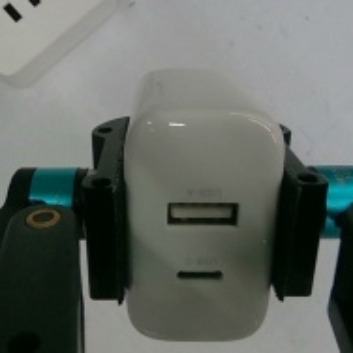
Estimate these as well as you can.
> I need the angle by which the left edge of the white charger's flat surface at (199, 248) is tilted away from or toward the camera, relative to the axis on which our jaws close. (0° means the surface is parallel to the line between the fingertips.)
1 degree away
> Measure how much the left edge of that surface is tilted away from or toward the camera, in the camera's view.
8 degrees toward
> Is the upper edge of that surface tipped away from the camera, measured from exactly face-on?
no
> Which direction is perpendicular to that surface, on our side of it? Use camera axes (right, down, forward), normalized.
x=0.07, y=0.38, z=-0.92
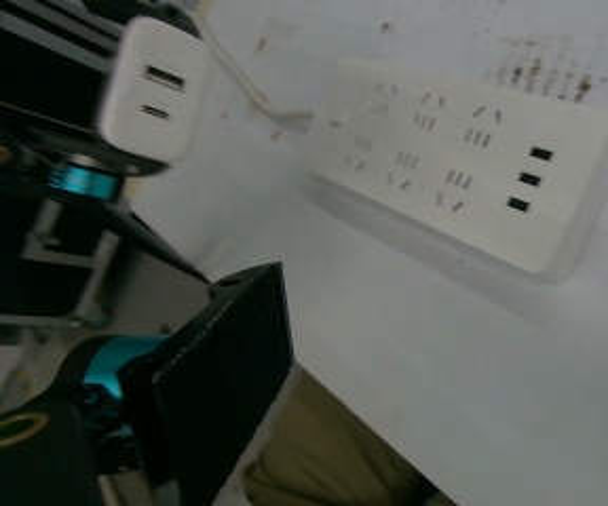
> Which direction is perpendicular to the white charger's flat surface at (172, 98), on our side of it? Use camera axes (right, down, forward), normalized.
x=0.41, y=0.16, z=-0.90
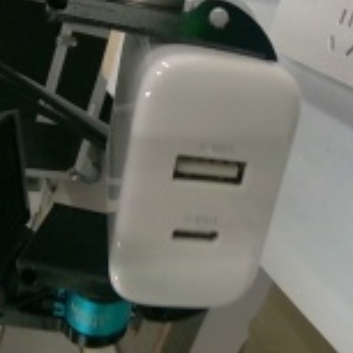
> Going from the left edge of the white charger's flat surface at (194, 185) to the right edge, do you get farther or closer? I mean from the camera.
farther
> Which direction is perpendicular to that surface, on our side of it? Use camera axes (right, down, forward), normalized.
x=0.12, y=0.45, z=-0.88
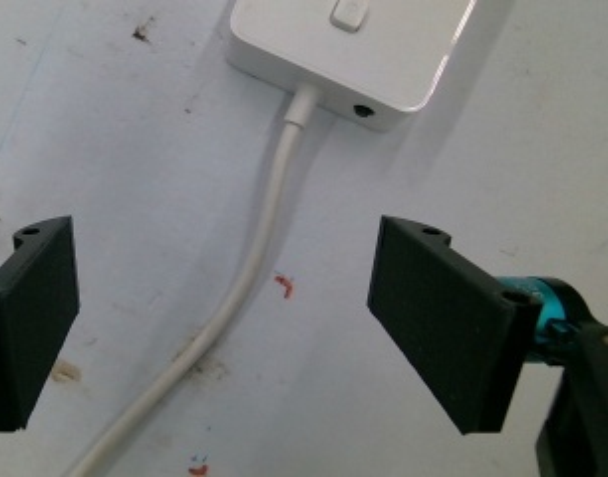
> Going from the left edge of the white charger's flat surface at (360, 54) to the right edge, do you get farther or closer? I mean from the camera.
farther
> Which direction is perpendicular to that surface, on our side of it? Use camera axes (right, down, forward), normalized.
x=0.21, y=-0.01, z=-0.98
